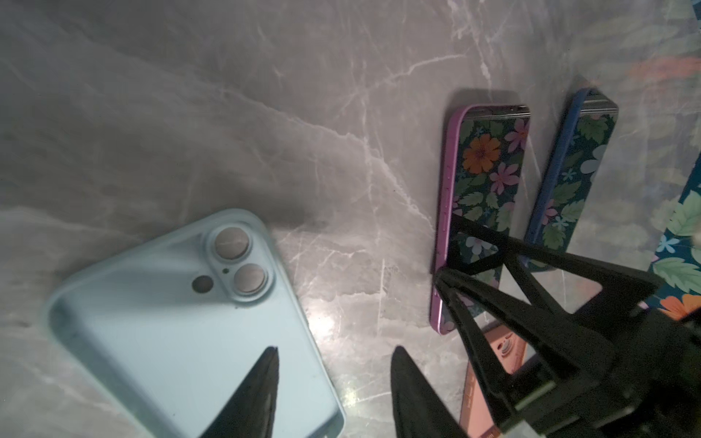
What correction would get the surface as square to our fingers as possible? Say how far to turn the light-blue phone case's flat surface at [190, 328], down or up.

Turn it 10° down

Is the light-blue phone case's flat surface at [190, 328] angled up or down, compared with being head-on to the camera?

Down

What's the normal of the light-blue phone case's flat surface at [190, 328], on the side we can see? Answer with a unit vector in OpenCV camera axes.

[0.49, 0.25, -0.83]

